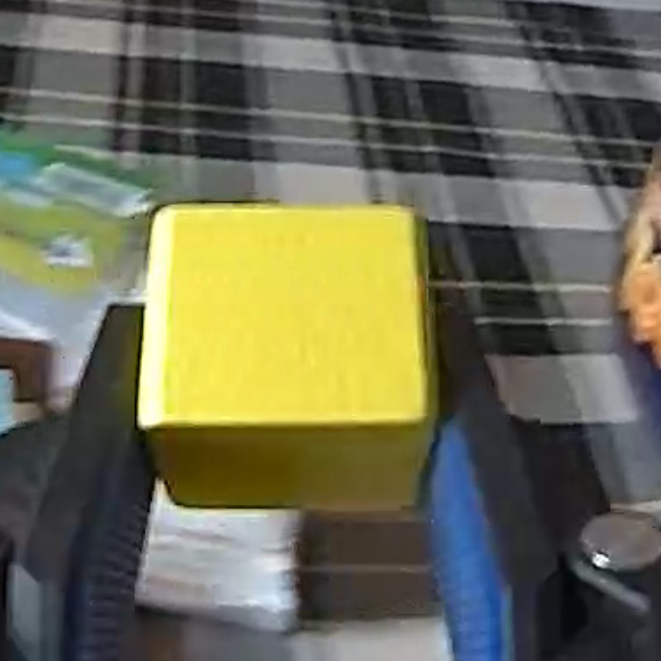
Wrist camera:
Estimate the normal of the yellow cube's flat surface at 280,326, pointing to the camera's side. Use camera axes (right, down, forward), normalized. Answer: (-0.03, -0.40, -0.92)
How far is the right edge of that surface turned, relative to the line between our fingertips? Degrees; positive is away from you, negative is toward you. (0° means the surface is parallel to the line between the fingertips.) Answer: -4
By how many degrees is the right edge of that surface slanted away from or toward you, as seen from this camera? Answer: 4° toward me.
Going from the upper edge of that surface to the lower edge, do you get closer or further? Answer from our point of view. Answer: Closer.
